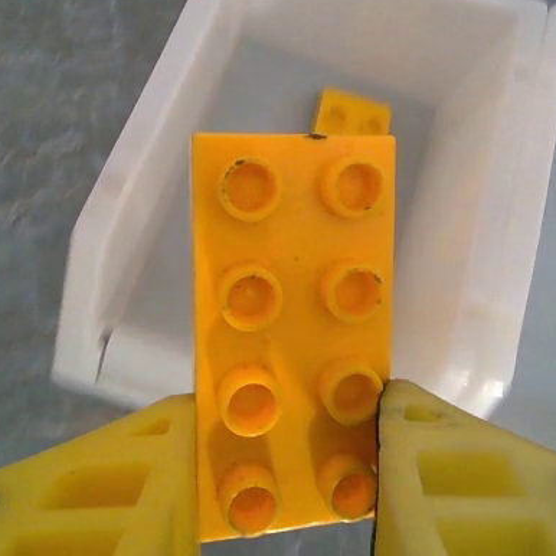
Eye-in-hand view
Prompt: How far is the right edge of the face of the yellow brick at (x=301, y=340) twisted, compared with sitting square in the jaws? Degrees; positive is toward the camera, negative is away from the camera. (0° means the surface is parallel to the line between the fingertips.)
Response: -11

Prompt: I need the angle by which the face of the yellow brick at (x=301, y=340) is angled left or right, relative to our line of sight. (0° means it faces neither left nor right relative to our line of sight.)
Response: Right by 11 degrees.

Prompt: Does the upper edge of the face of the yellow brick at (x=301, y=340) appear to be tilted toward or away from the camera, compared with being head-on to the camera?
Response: Toward.

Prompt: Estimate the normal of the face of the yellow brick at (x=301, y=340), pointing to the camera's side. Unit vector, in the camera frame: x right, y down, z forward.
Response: (0.15, 0.13, -0.98)

